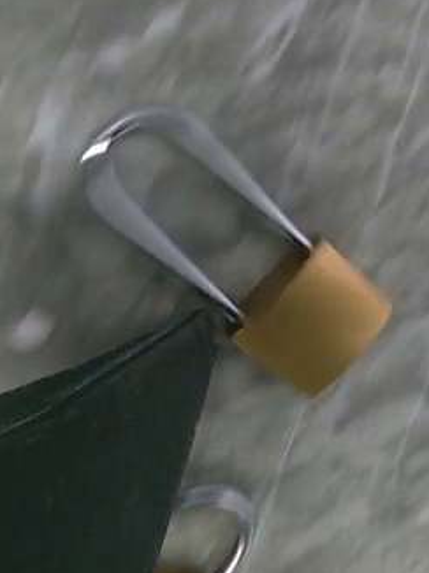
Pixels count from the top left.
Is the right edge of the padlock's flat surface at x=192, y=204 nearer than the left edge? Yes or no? No
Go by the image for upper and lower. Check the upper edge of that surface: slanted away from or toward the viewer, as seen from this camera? Toward
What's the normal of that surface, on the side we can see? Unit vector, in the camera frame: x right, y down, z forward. x=0.25, y=0.34, z=-0.91
